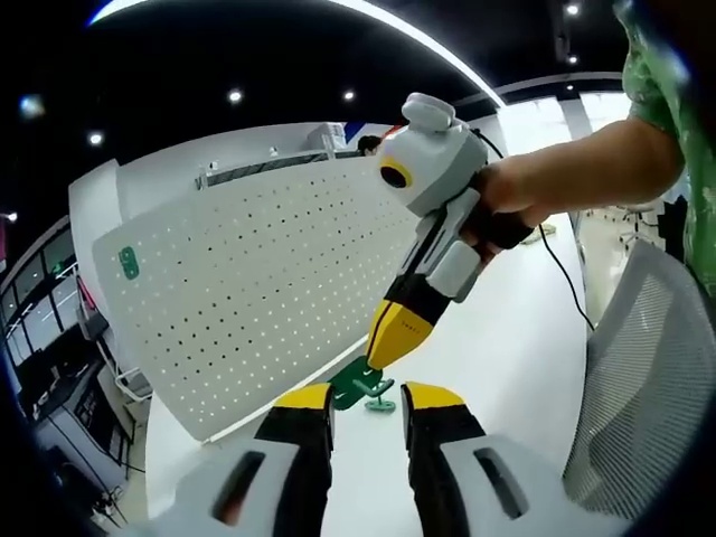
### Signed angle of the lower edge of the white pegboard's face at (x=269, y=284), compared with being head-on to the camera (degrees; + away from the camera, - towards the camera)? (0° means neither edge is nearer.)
4

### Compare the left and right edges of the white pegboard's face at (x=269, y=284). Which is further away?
Right

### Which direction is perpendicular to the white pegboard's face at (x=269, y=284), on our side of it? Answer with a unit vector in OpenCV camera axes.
[0.63, 0.00, -0.77]

